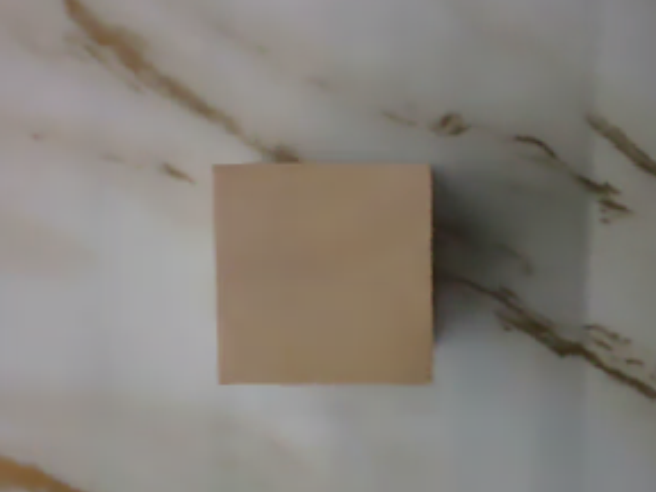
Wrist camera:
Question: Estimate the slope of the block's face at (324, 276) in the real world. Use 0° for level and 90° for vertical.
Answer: 2 degrees

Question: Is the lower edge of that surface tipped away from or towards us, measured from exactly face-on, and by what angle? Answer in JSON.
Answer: {"direction": "away", "degrees": 8}

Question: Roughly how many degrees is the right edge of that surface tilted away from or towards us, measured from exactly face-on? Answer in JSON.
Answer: {"direction": "towards", "degrees": 4}

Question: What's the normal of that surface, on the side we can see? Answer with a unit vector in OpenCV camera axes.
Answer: [-0.07, 0.11, -0.99]

